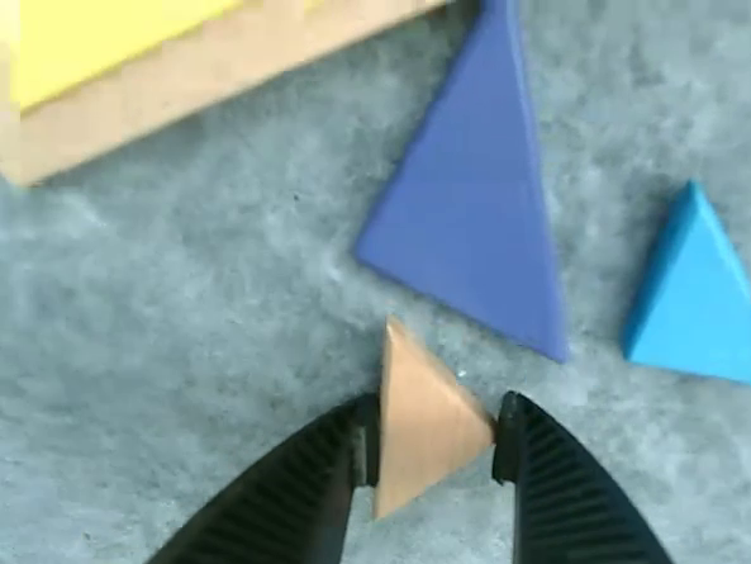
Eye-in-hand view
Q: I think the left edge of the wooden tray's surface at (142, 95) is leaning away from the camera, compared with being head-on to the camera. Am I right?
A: Yes
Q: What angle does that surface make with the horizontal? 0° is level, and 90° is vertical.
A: 2°
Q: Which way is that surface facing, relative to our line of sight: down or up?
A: Down
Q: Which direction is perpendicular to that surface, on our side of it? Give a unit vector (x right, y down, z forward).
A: x=-0.13, y=0.53, z=-0.84
